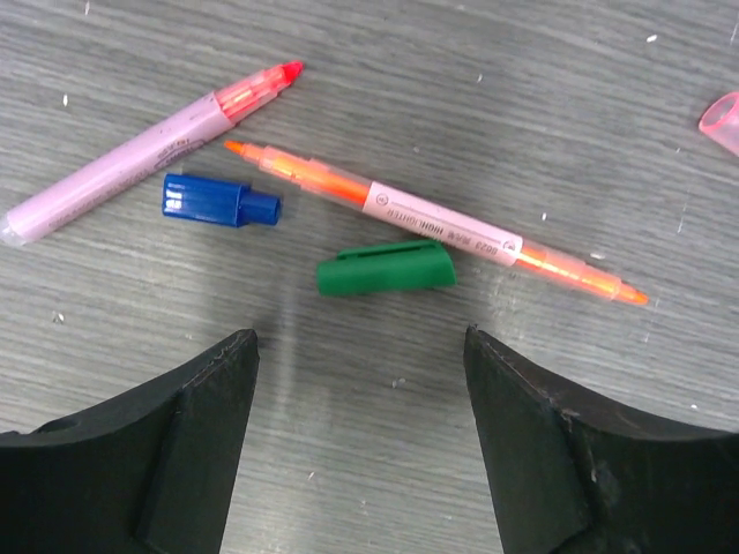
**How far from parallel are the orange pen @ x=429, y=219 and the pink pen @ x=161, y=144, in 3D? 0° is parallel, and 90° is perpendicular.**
47 degrees

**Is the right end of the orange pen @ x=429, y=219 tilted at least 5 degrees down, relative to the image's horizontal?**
yes

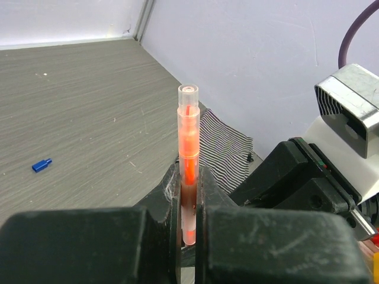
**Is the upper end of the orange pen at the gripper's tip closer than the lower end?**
yes

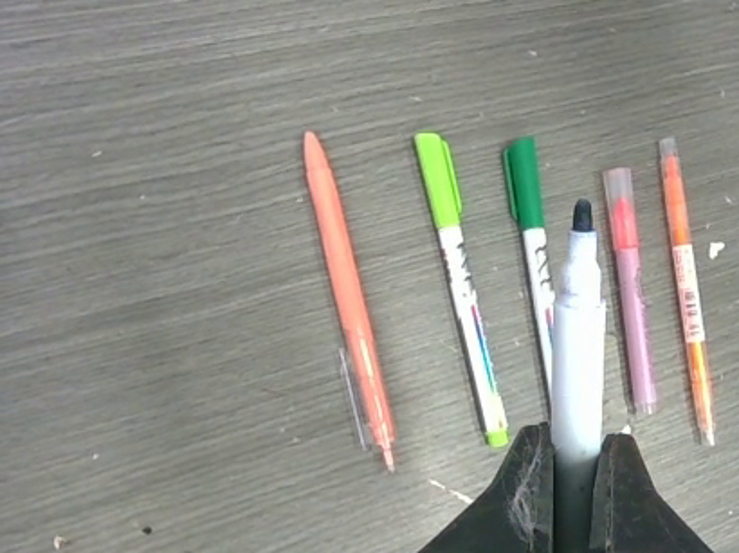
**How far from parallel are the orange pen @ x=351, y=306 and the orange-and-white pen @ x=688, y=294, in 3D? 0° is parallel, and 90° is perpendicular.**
4 degrees

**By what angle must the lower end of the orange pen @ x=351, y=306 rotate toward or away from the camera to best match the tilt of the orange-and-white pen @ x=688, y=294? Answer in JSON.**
{"turn": "none", "degrees": 0}

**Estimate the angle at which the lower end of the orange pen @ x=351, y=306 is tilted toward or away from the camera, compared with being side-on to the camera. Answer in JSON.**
{"direction": "toward", "degrees": 4}

